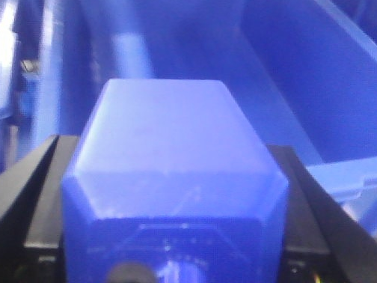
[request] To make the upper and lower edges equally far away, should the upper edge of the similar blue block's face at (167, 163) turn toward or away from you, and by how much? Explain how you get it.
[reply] Normal (right, down, forward): x=0.03, y=-0.87, z=-0.50
Result: Turn it toward me by 57 degrees.
